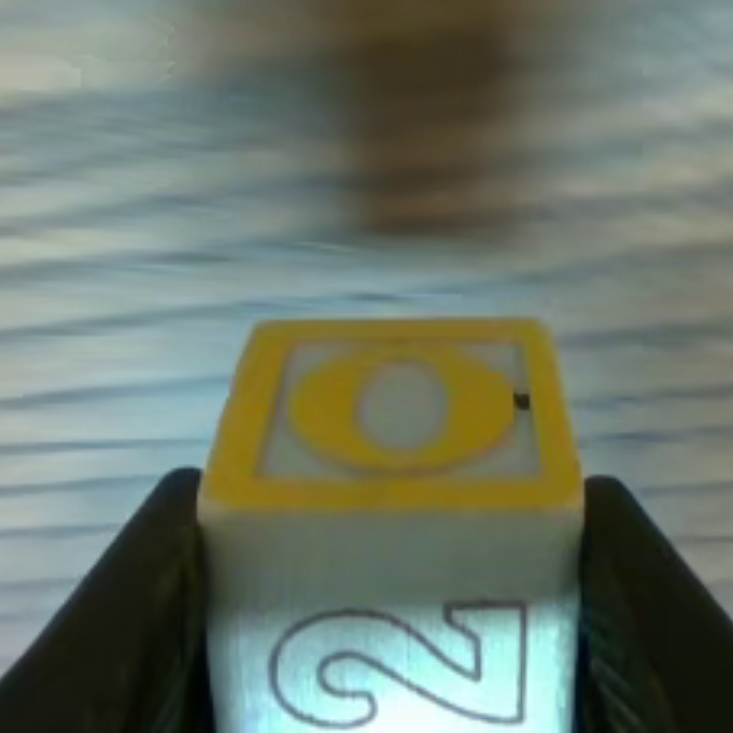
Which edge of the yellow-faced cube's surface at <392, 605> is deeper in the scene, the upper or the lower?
lower
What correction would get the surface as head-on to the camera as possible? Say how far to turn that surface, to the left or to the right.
0 degrees
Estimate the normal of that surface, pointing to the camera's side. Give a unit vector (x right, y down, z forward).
(-0.03, 0.40, -0.92)
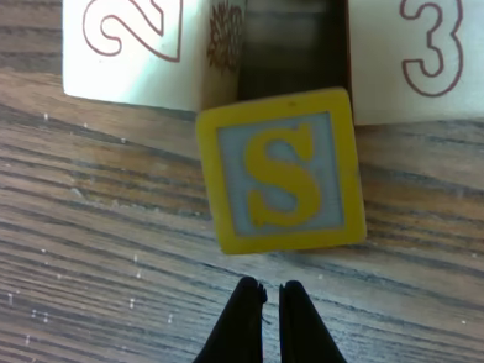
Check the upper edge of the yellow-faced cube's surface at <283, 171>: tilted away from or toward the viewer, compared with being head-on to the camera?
toward
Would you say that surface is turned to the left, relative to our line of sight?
yes
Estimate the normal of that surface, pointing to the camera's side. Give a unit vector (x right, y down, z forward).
(-0.24, 0.26, -0.93)
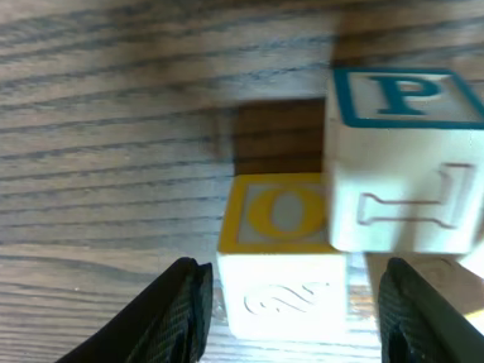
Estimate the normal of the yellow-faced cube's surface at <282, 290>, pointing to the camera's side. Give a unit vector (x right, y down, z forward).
(-0.11, 0.59, -0.80)
